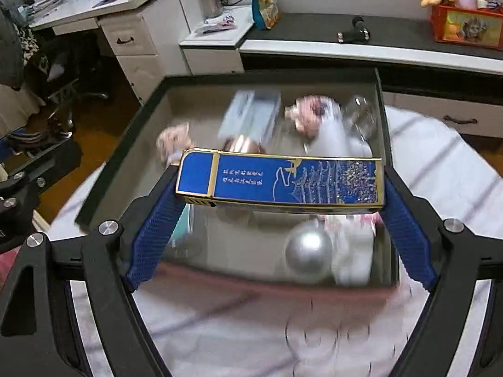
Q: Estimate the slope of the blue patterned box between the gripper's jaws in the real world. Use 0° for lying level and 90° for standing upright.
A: 11 degrees.
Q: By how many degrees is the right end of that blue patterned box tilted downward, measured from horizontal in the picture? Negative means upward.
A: 5
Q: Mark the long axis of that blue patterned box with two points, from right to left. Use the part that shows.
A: (384, 189) and (177, 171)
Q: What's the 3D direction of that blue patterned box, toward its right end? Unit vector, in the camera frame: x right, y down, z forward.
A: (0.99, 0.10, -0.11)
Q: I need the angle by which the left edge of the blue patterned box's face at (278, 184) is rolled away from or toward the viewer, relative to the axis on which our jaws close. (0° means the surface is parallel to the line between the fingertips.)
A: 0 degrees.
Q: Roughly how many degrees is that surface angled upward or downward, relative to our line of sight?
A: 20 degrees upward.
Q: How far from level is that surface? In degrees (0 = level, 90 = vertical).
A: 15 degrees.
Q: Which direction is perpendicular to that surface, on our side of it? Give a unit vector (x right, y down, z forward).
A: (-0.07, -0.33, -0.94)
